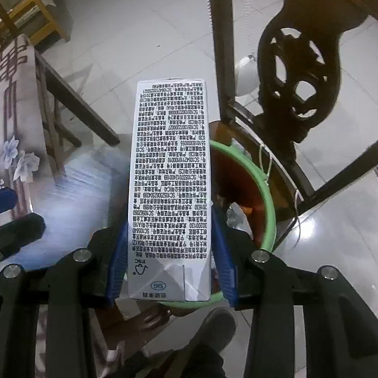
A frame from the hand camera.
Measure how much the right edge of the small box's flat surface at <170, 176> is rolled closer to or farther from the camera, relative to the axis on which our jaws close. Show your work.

Normal (right, down, forward): x=-0.03, y=-0.15, z=-0.99
Line between the fingertips: x=1.00, y=0.00, z=0.08
Result: 6° closer

